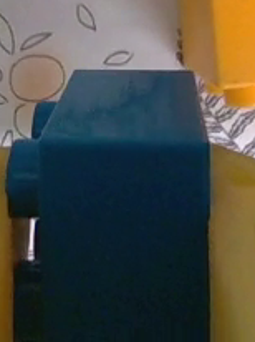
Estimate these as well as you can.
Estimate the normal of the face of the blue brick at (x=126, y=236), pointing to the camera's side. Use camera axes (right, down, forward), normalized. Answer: [-0.01, 0.33, -0.94]
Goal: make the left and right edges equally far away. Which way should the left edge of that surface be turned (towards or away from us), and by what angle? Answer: turn it 1 degree towards us
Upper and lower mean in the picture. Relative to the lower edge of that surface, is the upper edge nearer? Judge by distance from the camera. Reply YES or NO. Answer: YES
